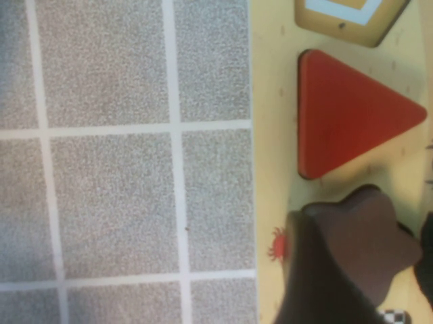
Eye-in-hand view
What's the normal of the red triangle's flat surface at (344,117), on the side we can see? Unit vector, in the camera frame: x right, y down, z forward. (0.03, 0.14, -0.99)
